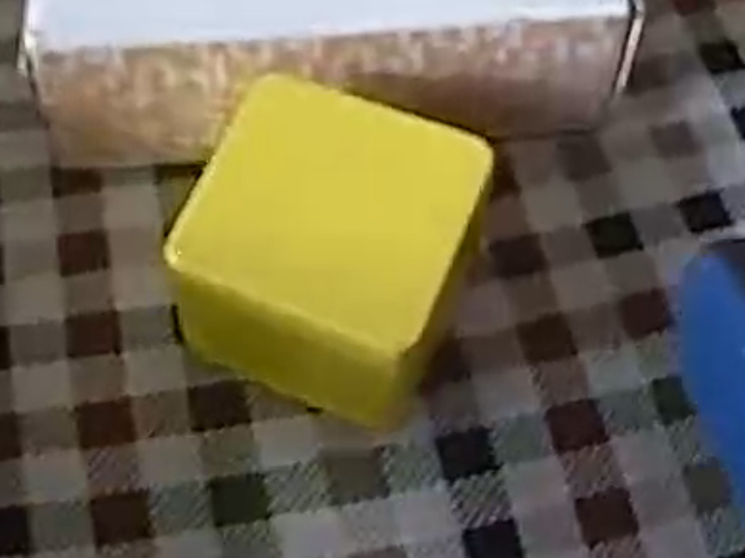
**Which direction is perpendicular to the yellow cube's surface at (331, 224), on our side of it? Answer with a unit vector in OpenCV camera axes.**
(-0.02, -0.37, -0.93)

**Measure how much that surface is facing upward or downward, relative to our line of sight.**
upward by 24°

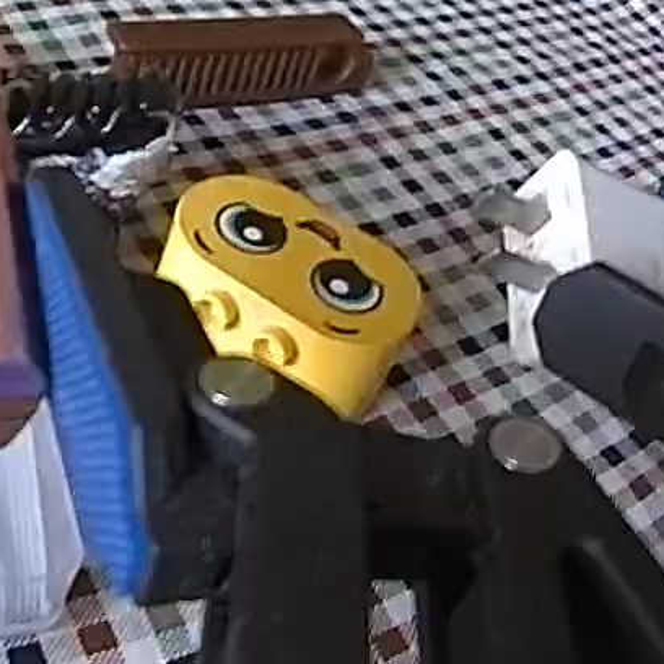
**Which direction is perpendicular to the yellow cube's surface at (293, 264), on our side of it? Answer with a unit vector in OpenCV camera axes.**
(0.32, -0.66, -0.68)

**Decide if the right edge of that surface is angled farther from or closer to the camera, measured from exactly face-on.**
farther from the camera

